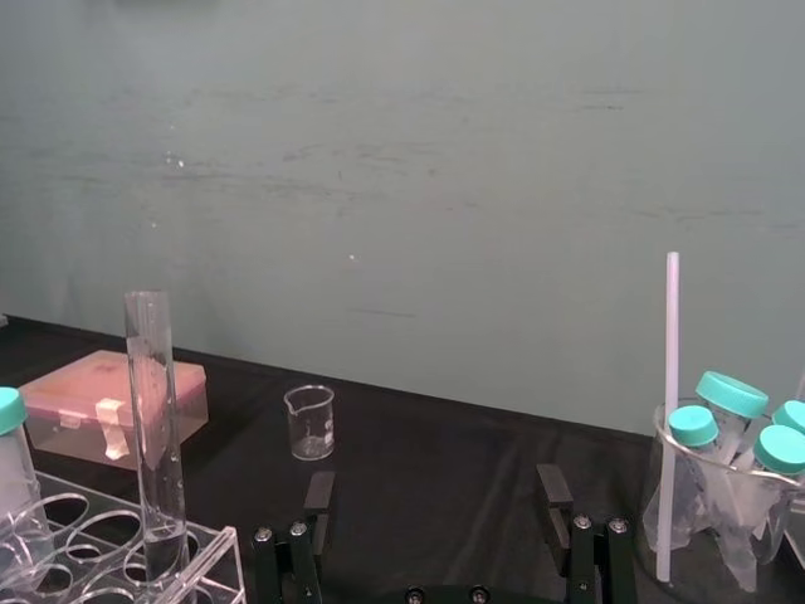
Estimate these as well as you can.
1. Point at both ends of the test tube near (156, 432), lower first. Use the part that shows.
(166, 588) and (147, 291)
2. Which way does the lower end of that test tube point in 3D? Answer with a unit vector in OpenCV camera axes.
(0.00, 1.00, 0.09)
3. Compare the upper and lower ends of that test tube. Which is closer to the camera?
Upper
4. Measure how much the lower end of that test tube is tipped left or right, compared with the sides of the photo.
4° right
